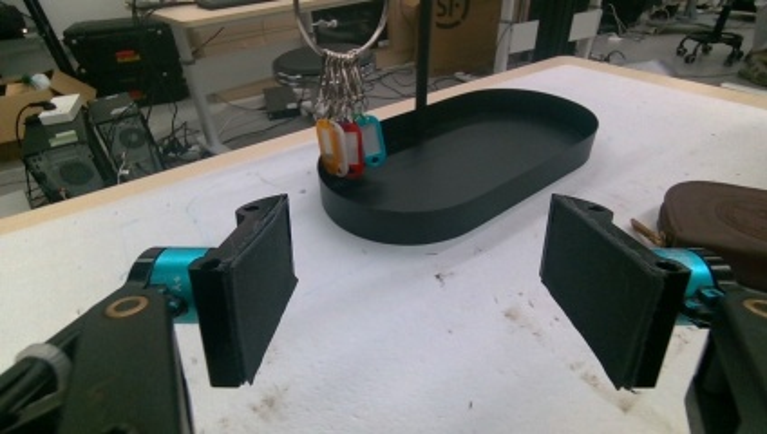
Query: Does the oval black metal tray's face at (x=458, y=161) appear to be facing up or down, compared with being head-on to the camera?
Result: up
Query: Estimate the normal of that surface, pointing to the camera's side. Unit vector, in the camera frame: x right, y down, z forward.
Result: [-0.03, -0.80, -0.60]
